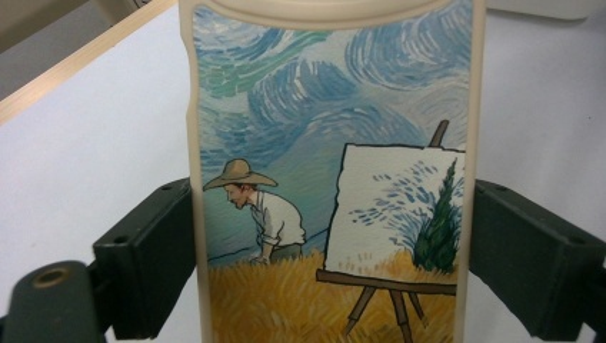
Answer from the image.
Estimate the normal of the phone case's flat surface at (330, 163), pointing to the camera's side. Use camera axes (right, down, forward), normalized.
[-0.02, 0.14, -0.99]
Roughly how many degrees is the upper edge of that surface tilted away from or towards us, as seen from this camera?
7° towards
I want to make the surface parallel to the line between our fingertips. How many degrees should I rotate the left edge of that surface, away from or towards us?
turn it 1° towards us
